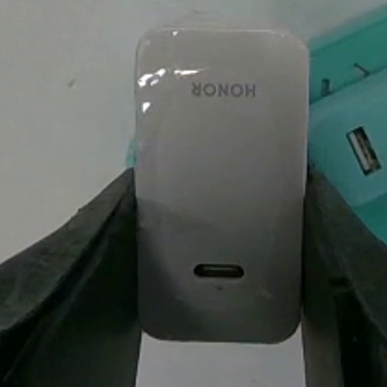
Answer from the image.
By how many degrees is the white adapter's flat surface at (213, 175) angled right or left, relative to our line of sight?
left by 3 degrees
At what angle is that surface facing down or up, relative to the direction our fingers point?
up by 42 degrees
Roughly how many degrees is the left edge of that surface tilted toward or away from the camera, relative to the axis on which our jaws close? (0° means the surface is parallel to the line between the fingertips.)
0 degrees
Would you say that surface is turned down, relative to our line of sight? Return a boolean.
true
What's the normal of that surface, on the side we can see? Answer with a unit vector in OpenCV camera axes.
(-0.08, 0.27, -0.96)
